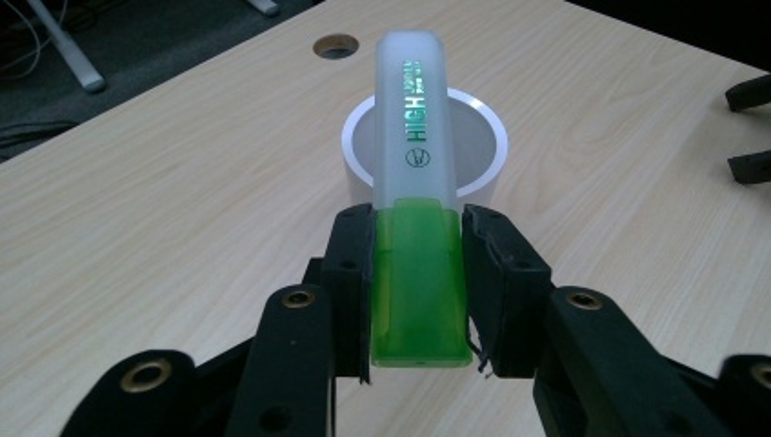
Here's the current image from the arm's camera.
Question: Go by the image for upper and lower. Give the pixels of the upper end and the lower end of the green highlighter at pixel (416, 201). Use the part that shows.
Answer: (408, 30) and (424, 367)

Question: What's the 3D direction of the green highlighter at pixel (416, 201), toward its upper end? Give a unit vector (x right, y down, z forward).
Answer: x=0.00, y=-0.88, z=0.48

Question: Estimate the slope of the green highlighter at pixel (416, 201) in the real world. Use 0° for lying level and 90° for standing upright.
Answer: 7°

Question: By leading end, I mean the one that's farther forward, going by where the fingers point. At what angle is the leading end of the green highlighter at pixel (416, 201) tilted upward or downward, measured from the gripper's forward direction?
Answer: upward by 44°

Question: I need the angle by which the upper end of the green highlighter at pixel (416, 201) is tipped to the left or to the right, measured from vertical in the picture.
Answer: to the left by 3°

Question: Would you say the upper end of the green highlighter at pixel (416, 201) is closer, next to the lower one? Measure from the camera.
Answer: no

